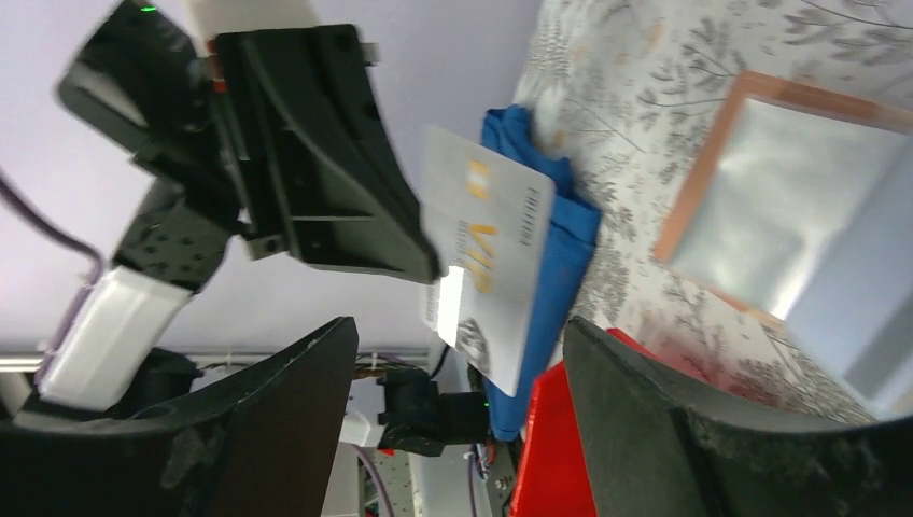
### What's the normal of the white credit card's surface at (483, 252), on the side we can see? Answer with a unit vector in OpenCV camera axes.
[-0.74, 0.32, -0.59]

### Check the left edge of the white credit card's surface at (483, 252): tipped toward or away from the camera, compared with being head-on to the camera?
Away.

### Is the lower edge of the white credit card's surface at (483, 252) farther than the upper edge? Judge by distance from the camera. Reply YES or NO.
YES

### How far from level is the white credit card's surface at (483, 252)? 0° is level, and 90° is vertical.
31 degrees.

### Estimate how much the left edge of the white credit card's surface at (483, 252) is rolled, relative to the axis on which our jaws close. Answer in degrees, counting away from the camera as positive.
47

